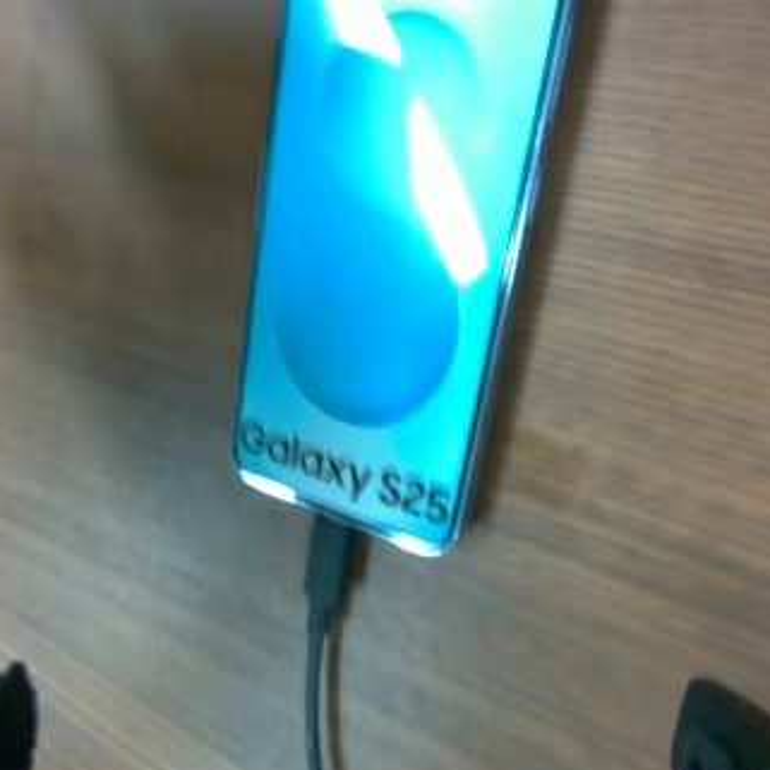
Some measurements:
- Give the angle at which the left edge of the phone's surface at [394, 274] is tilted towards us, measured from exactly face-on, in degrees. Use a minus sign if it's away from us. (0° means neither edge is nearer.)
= -29
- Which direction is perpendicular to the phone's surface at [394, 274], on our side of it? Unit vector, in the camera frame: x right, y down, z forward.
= x=-0.50, y=0.13, z=-0.86
